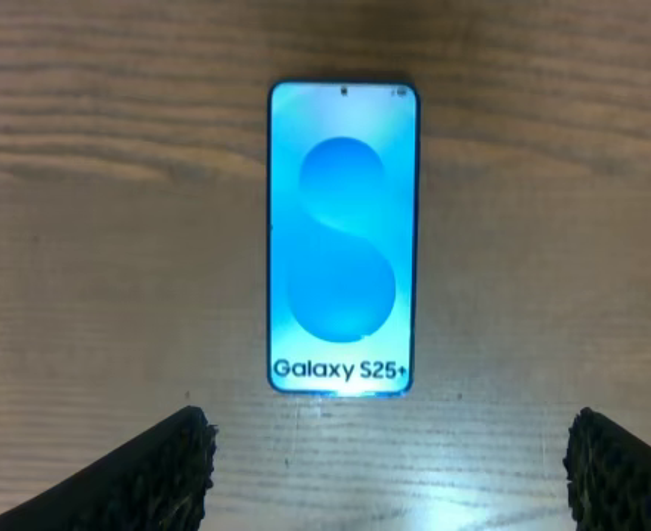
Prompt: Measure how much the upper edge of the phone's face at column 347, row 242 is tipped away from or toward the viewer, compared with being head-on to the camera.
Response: Toward by 2 deg

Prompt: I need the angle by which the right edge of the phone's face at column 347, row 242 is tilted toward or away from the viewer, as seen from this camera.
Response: Toward by 4 deg

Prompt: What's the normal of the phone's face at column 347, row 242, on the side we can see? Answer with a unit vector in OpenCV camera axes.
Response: [-0.12, 0.09, -0.99]

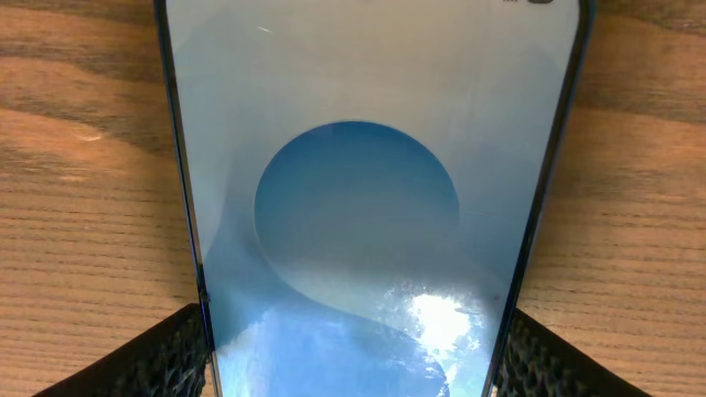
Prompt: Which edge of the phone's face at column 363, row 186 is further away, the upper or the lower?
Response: Lower

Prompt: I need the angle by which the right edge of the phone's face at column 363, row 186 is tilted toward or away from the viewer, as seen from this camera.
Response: Toward by 1 deg

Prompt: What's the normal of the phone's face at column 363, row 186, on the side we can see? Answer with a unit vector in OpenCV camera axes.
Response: [-0.04, 0.34, -0.94]

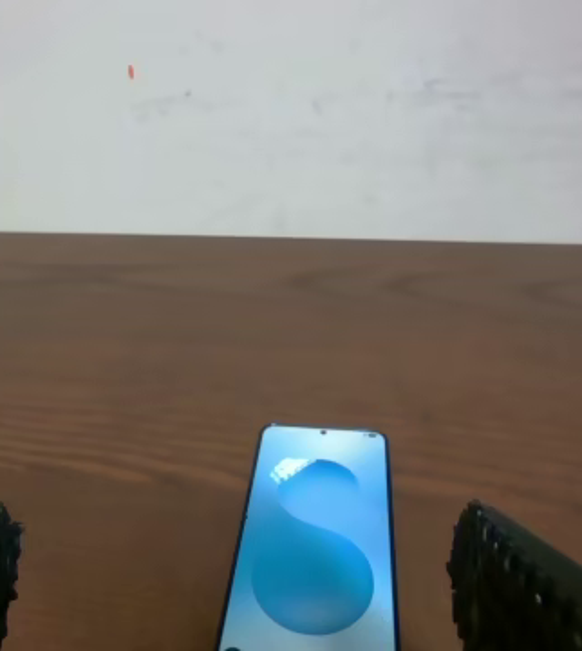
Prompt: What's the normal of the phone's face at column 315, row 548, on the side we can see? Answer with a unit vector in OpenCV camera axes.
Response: [-0.01, -0.85, -0.53]

